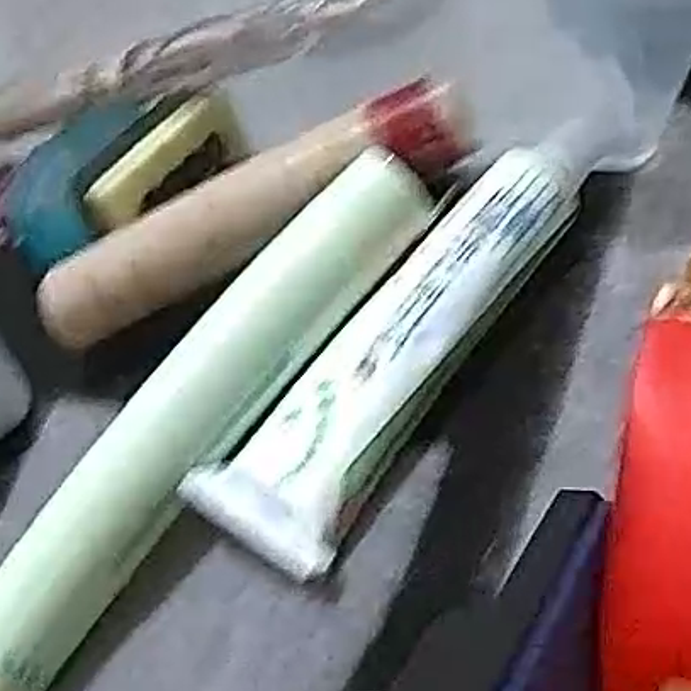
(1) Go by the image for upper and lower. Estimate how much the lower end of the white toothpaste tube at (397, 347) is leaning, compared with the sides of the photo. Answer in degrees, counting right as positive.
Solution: -38
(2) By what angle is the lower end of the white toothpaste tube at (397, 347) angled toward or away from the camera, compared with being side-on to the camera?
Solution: Toward by 18 degrees.
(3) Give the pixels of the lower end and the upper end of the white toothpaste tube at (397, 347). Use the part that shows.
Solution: (244, 553) and (563, 149)
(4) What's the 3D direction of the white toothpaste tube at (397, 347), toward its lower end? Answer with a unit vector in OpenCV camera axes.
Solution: x=-0.63, y=0.74, z=-0.25
